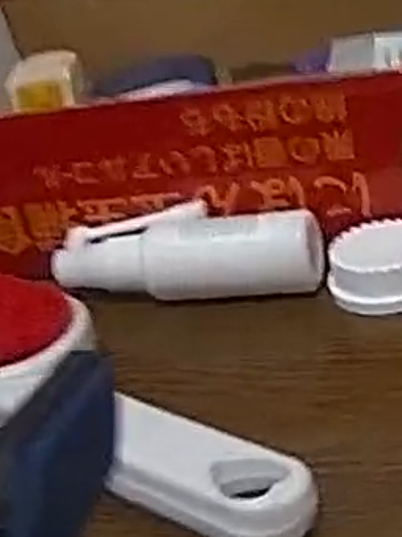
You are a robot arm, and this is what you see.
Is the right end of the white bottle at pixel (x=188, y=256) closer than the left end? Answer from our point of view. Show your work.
Ends: right (x=324, y=250); left (x=52, y=261)
Axis, left to right (right, down, forward): [0.91, -0.03, -0.42]
Result: Yes.

